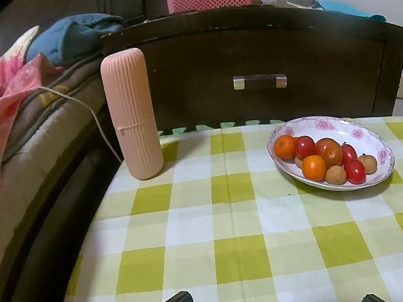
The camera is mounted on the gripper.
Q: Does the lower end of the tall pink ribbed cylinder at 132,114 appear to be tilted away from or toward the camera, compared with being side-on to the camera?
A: away from the camera
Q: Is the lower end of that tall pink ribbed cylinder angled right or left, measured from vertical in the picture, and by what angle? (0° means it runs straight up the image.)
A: right by 11 deg
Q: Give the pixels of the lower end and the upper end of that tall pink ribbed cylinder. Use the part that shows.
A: 147,178 and 123,50
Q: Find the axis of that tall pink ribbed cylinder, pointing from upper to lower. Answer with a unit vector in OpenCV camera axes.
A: x=0.10, y=0.86, z=0.51
